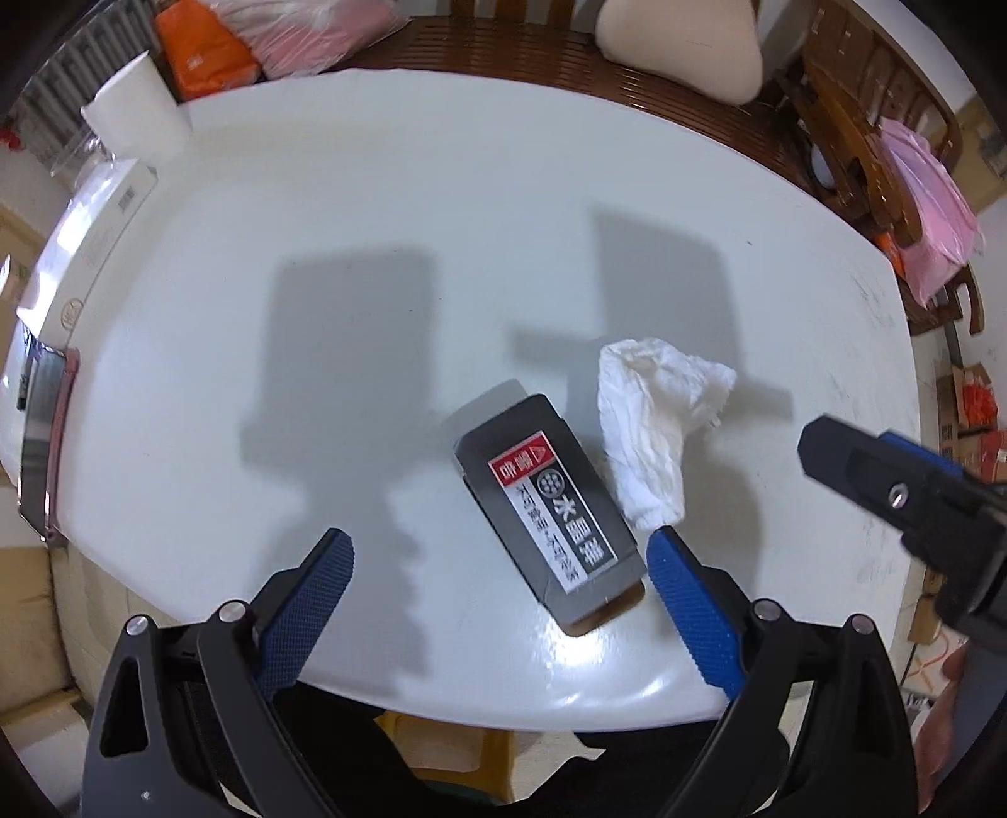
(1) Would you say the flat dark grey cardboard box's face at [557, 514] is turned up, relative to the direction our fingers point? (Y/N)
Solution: Y
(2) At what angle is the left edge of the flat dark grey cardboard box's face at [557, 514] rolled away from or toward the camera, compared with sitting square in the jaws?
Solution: 2 degrees away.
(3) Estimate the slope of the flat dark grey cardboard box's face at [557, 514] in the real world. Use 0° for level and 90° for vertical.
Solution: 6 degrees.
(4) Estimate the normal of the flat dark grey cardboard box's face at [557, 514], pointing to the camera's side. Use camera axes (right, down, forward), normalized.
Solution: (-0.01, -0.19, -0.98)
